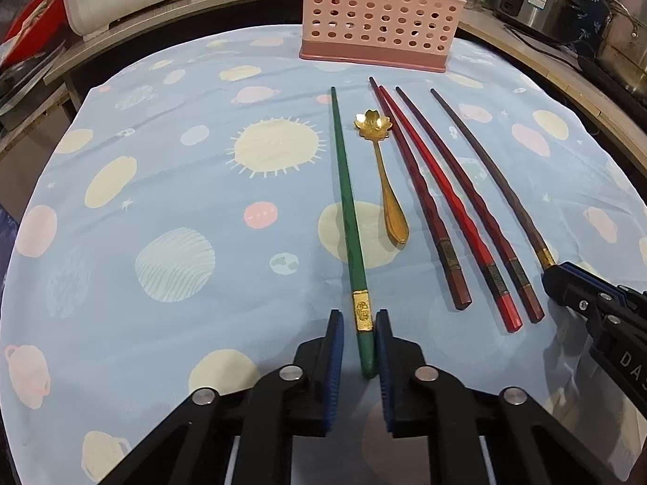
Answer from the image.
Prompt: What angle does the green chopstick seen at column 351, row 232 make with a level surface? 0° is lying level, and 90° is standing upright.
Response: 1 degree

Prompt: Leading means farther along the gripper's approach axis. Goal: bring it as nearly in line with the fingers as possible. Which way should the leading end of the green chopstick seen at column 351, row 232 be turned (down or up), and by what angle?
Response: Turn it 41 degrees down

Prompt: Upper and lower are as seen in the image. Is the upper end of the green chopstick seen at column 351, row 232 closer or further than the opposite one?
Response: Further

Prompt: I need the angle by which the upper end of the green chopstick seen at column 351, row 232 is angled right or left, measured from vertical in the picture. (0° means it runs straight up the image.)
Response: 7 degrees left

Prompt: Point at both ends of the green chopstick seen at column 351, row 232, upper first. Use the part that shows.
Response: column 333, row 87 and column 370, row 378

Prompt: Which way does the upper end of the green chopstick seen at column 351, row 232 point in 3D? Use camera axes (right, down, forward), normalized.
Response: (-0.05, -0.83, 0.56)

